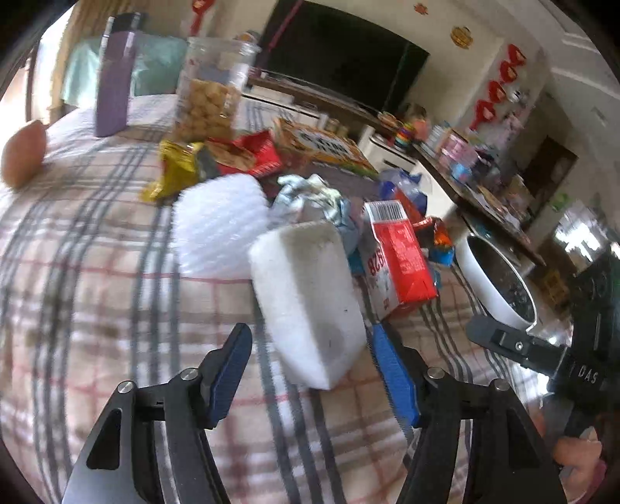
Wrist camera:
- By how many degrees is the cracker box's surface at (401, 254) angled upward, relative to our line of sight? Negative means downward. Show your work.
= Normal (right, down, forward): (-0.07, -0.48, -0.87)
Result: 29
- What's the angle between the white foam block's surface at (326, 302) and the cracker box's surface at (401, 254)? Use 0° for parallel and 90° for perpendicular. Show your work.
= Normal (right, down, forward): (0.62, -0.23, -0.75)
Other normal: (-0.07, -0.48, -0.87)
Result: 44 degrees
